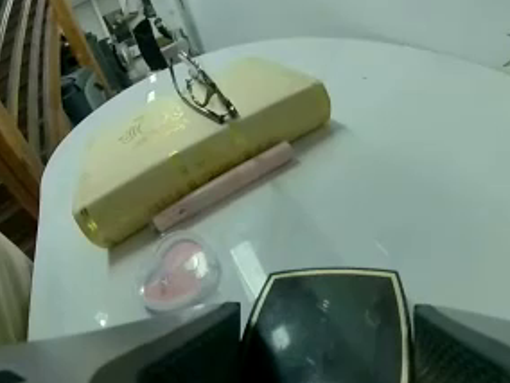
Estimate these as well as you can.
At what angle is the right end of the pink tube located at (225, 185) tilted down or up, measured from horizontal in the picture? 29° up
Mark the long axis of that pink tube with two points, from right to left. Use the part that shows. (292, 148) and (154, 226)
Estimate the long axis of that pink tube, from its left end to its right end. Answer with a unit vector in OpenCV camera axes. [0.86, -0.50, 0.09]
